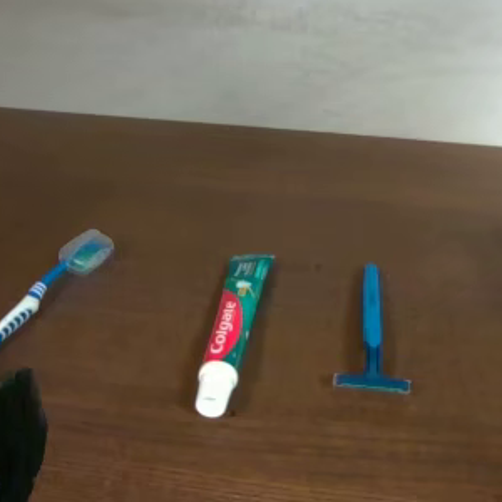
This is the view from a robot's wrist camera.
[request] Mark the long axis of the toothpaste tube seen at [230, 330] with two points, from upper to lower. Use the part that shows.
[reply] [253, 250] and [206, 416]
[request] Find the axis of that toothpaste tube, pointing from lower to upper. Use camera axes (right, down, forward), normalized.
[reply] [0.16, -0.54, 0.83]
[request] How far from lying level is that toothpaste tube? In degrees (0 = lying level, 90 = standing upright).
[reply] 2 degrees
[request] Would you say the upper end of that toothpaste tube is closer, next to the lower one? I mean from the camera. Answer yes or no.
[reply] no
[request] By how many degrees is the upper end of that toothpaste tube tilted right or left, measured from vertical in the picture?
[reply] 16 degrees right
